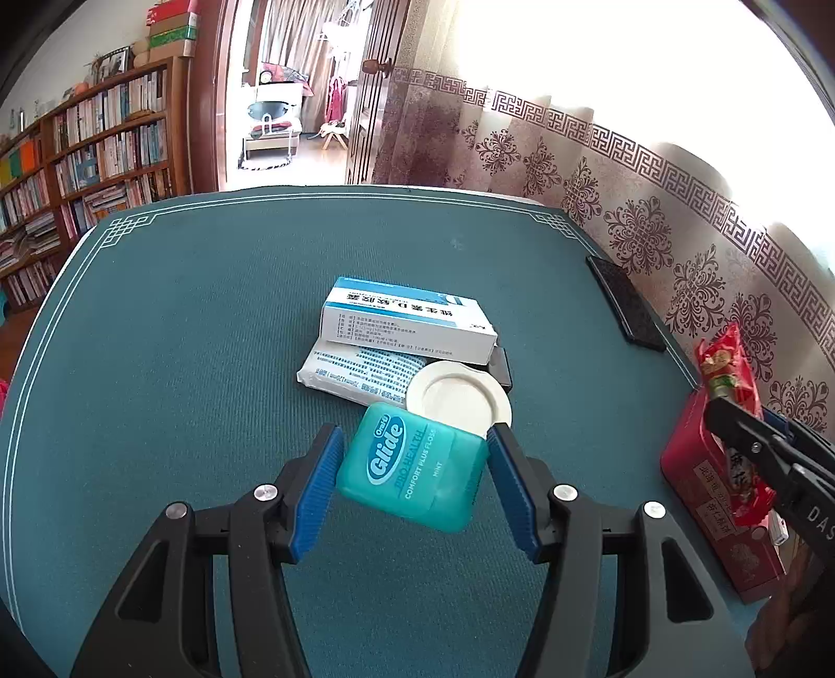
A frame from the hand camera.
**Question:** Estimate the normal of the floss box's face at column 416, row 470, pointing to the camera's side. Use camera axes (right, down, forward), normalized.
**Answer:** x=0.17, y=-0.53, z=-0.83

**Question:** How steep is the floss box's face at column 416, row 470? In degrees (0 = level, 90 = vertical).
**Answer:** 9°

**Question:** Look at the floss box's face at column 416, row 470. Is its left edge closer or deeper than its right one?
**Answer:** closer

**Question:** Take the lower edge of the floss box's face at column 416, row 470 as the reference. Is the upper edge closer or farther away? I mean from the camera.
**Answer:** farther away

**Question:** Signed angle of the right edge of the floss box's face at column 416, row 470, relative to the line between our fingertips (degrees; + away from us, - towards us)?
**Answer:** 8

